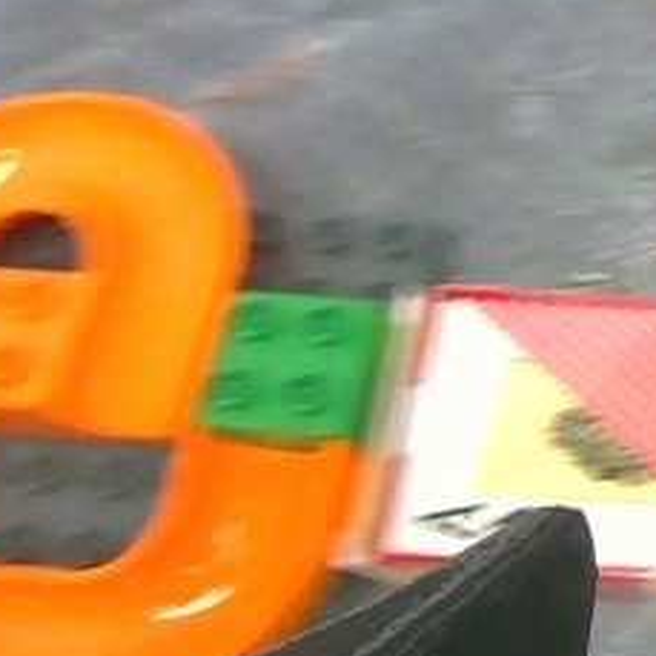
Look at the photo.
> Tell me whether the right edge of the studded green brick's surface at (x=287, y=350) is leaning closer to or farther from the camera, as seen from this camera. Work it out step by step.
Normal (right, down, forward): x=-0.31, y=-0.46, z=-0.83
Result: Closer to the camera.
